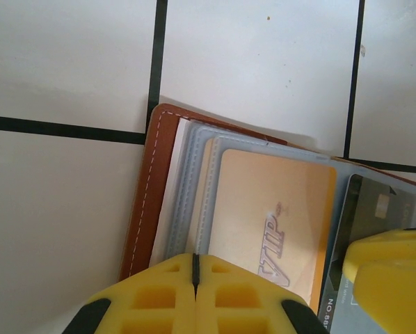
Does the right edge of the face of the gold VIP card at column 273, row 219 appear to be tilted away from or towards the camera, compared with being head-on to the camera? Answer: Away
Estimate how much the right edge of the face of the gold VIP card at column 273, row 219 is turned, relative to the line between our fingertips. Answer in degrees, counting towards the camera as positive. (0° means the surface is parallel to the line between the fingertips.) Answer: -21
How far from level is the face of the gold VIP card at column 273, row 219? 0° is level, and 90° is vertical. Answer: 2 degrees
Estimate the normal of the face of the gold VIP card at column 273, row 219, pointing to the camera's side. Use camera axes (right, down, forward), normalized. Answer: (0.41, 0.04, -0.91)
